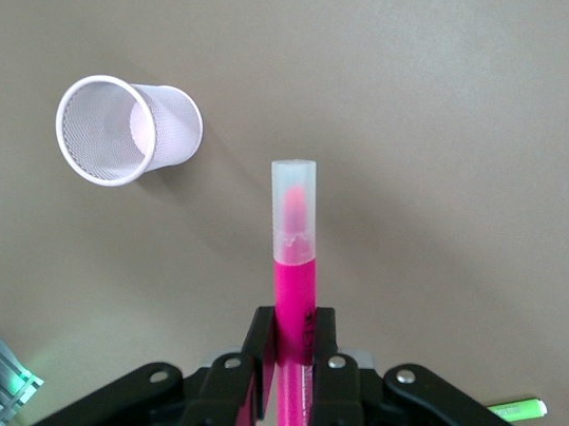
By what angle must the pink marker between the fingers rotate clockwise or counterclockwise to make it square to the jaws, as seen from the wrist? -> turn it 1 degree counterclockwise
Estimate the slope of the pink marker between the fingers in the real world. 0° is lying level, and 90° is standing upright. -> 3 degrees
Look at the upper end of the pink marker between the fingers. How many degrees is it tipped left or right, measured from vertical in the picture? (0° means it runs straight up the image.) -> 0 degrees
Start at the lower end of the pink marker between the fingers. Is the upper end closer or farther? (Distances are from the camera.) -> closer
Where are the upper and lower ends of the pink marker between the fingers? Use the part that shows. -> (293, 160) and (295, 425)
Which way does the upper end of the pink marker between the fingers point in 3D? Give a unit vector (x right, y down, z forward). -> [-0.01, -0.98, -0.21]
